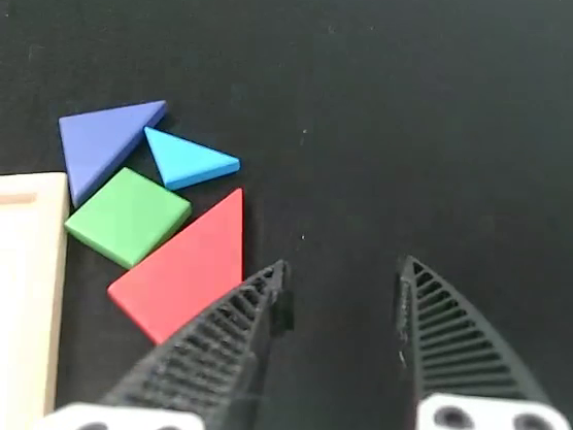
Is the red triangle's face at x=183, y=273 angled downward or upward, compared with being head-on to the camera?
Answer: Up
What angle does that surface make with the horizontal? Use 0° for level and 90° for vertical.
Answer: 0°
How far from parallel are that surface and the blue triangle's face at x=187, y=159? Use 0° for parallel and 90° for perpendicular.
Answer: 1°
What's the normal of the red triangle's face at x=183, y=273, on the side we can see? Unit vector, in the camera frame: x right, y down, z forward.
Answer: x=0.05, y=-0.46, z=-0.89
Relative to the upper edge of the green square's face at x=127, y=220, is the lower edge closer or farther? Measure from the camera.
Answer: Closer
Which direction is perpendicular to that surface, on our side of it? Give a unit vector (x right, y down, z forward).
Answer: x=0.06, y=-0.44, z=-0.89
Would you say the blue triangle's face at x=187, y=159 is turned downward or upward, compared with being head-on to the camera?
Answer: Up
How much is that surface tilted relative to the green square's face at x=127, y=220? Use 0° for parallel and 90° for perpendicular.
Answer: 2°
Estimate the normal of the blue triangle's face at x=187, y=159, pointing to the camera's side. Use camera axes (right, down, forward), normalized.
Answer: x=0.05, y=-0.47, z=-0.88
